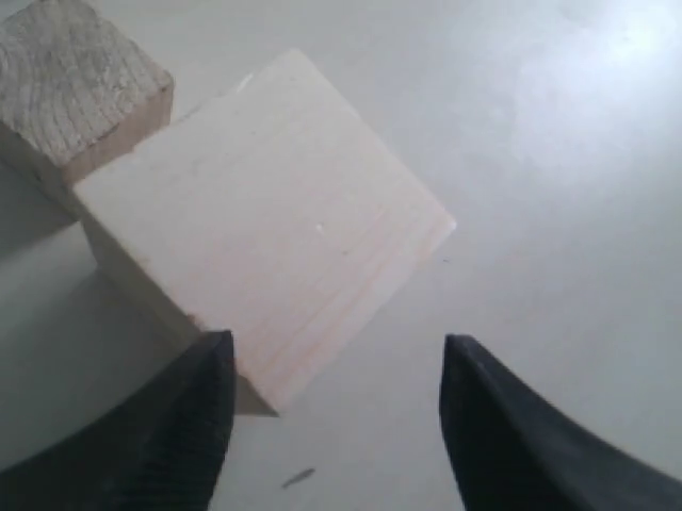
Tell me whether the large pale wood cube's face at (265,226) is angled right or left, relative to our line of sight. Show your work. Normal (right, down, forward): [0.33, -0.25, -0.91]
Result: right
